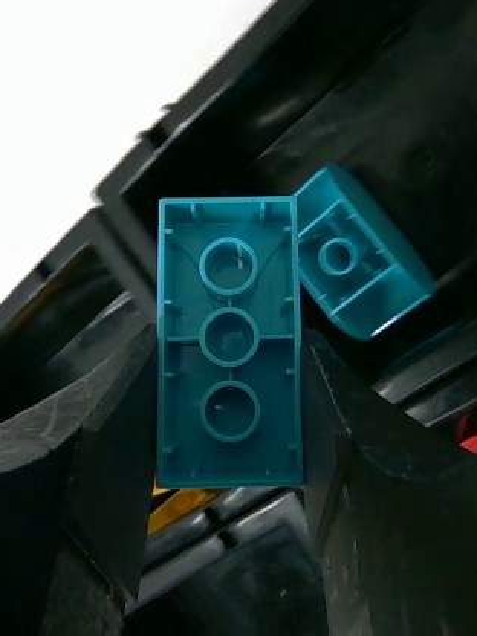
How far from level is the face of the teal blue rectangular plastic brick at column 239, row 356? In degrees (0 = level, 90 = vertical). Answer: 34°
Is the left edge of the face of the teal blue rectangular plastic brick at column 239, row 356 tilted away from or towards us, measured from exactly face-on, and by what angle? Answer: Away from us by 1°
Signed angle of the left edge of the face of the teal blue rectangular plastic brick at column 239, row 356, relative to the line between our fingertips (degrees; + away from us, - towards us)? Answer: -1
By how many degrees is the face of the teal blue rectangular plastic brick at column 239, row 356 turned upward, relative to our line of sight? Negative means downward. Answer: 7
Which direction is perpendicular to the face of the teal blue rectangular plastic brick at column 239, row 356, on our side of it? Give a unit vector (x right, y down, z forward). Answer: [-0.02, -0.19, -0.98]
